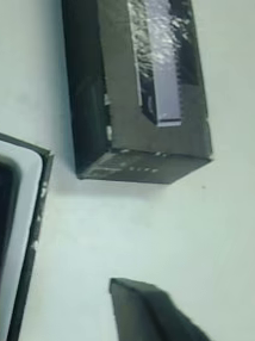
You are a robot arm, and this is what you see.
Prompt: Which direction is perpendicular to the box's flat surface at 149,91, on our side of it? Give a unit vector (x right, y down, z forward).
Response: (0.56, -0.38, -0.73)

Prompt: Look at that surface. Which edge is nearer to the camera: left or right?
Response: the left edge

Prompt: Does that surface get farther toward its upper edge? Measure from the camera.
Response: yes

